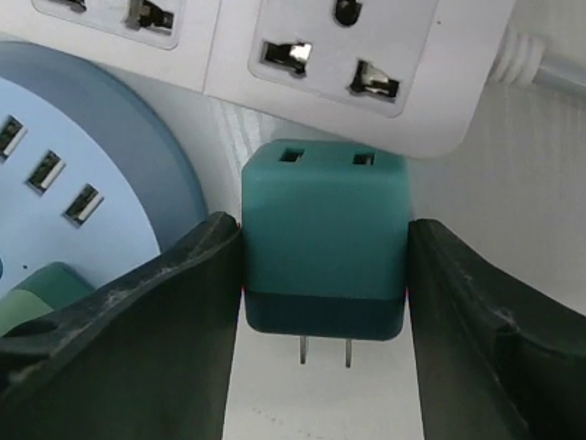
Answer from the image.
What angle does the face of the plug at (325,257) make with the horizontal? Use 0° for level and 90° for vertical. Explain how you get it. Normal (right, down, forward): [-0.16, 0.34, -0.93]
Up: [-0.19, 0.42, -0.88]
Result: 6 deg
